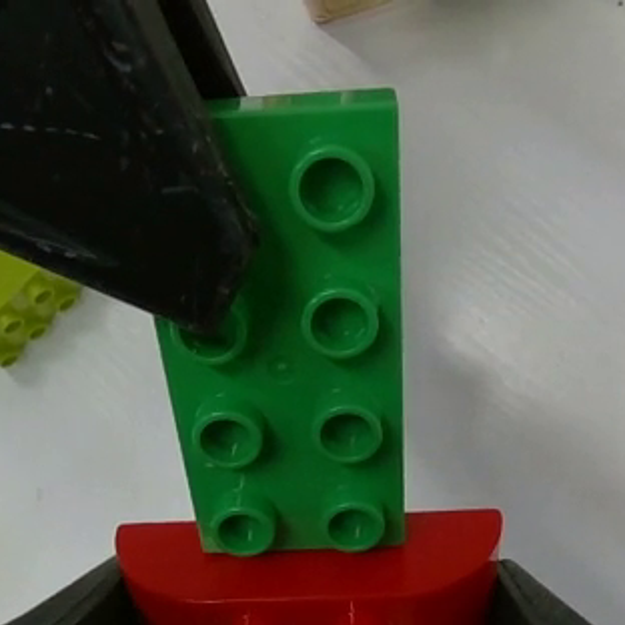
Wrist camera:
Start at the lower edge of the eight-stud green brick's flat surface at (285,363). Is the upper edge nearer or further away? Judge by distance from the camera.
nearer
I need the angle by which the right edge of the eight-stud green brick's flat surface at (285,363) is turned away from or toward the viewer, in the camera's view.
5 deg toward the viewer
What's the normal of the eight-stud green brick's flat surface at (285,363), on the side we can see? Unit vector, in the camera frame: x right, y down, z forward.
(-0.05, 0.42, -0.91)
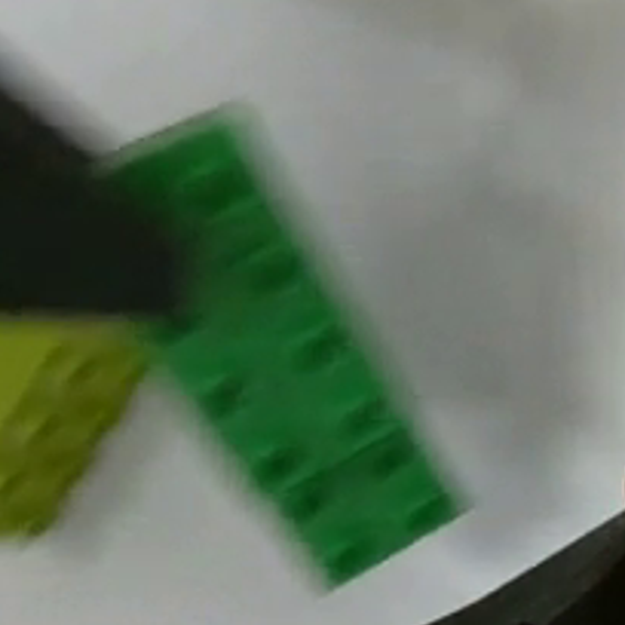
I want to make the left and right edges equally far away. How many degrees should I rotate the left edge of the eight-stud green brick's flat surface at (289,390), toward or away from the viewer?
turn it 10 deg away from the viewer
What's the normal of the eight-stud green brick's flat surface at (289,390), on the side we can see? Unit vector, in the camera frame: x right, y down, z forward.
(0.17, 0.33, -0.93)
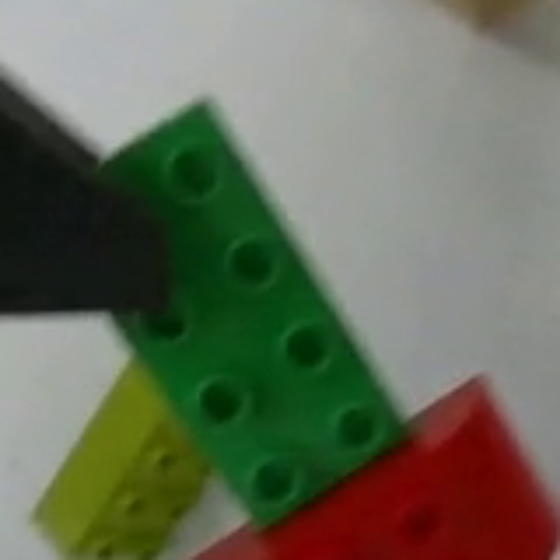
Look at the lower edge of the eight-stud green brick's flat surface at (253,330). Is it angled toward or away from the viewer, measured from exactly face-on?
away from the viewer
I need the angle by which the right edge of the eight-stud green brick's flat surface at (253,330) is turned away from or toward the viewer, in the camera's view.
6 deg away from the viewer
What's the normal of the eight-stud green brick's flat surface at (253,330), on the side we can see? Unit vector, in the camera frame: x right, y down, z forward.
(0.12, 0.15, -0.98)
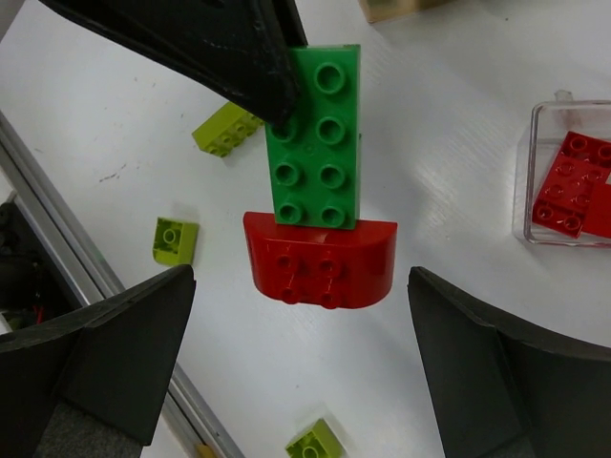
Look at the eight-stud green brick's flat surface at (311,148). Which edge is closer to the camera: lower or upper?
the upper edge
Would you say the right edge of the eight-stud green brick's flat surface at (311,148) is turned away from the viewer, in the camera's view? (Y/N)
N
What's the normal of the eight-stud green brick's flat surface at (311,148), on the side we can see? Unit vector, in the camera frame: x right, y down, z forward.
(-0.18, 0.50, -0.84)
